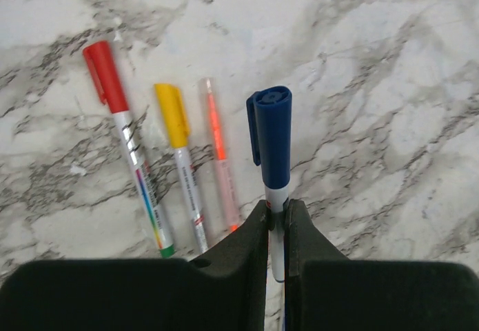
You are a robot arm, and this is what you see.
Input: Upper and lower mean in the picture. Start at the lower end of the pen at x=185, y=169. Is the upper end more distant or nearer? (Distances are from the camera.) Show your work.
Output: Ends: upper x=167, y=82; lower x=204, y=252
Axis, lower to upper (right, down, forward): x=-0.18, y=-0.97, z=-0.15
Result: Nearer.
